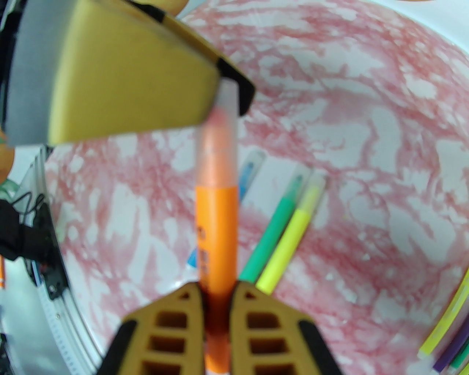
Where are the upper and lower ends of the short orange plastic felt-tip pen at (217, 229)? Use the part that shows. (219, 79) and (215, 373)
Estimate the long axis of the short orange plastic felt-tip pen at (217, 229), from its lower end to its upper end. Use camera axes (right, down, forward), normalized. x=0.02, y=-0.99, z=-0.13
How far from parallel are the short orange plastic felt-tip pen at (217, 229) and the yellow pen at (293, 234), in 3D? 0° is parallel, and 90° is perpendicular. 34°.
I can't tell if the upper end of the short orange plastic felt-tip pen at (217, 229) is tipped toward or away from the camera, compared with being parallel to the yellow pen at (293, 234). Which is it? Toward the camera.
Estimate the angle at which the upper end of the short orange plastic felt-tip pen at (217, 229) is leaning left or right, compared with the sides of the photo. 1° right.
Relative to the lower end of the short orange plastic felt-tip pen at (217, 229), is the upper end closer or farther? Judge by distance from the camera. Closer.
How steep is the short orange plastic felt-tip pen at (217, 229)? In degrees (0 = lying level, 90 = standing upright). 27°.
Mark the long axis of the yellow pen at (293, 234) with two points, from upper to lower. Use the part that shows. (320, 175) and (261, 291)
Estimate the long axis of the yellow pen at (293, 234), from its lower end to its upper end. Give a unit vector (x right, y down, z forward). x=0.48, y=-0.85, z=0.21
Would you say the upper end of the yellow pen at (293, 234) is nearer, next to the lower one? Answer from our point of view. No.
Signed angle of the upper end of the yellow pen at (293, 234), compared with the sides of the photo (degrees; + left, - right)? -27
